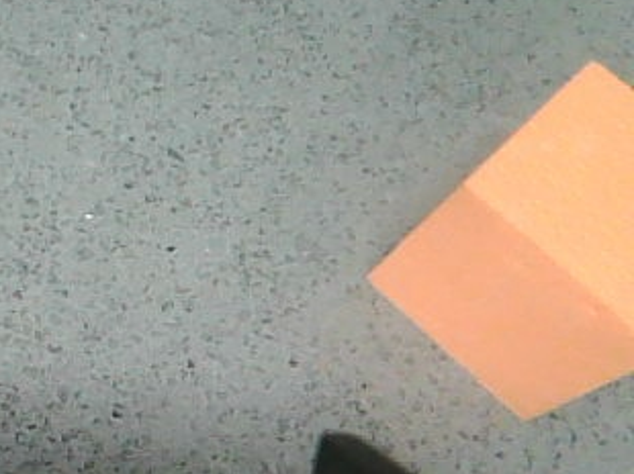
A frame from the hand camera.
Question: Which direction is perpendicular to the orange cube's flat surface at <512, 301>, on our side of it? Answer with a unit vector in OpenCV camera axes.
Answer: (-0.60, 0.57, -0.56)

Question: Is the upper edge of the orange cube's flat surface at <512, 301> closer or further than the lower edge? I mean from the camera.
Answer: closer

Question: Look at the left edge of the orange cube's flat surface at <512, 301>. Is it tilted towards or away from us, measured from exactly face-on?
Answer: away from us

